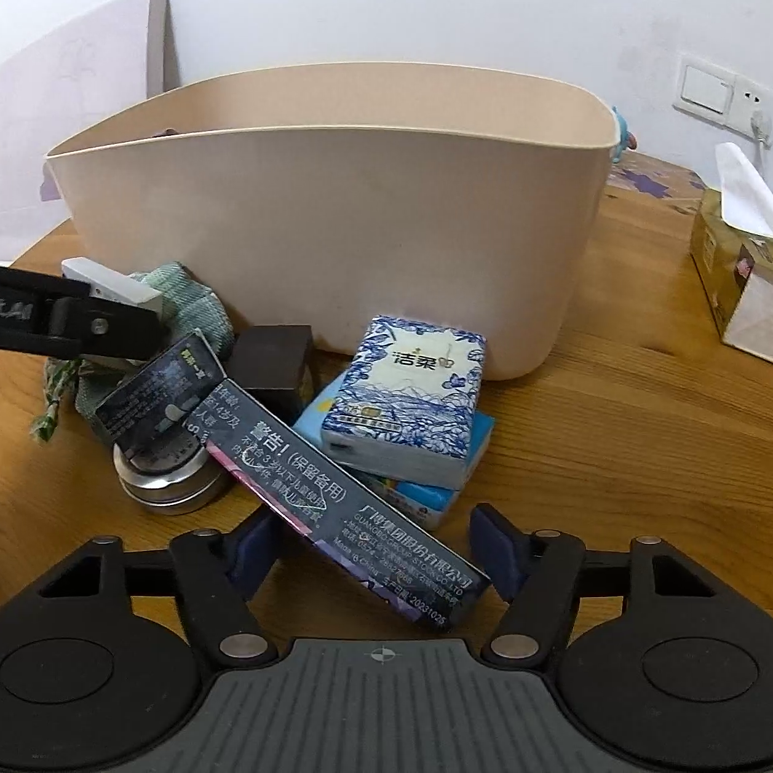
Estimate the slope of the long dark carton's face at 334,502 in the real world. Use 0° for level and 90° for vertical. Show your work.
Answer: Normal (right, down, forward): [0.18, -0.63, -0.75]
Up: [-0.02, -0.68, -0.73]
Result: 12 degrees.
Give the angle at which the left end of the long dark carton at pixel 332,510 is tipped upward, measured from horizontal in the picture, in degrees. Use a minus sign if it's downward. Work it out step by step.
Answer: Ends: left 202,399; right 467,612
Result: 39
